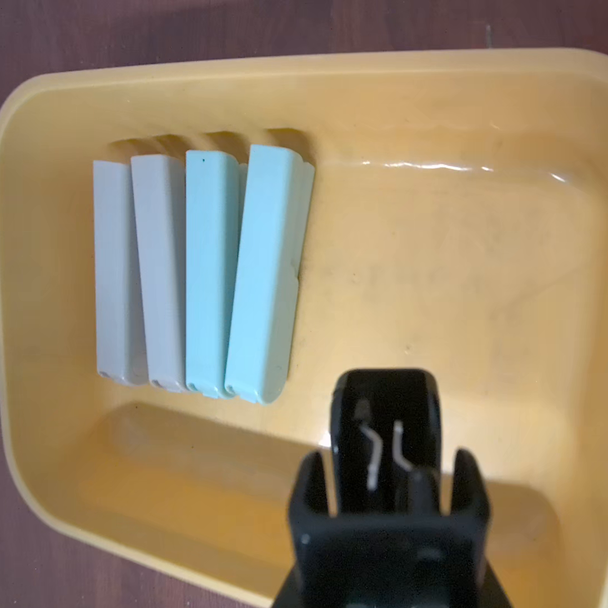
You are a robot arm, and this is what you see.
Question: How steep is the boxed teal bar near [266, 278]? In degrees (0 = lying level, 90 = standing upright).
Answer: 1 degree

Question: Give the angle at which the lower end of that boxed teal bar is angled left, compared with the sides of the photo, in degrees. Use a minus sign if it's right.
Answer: 6

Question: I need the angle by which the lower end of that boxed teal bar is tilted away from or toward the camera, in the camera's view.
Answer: away by 5 degrees

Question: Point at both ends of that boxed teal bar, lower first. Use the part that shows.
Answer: [253, 403] and [280, 147]

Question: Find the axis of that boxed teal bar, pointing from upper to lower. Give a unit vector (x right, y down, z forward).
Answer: [-0.13, 0.98, 0.13]

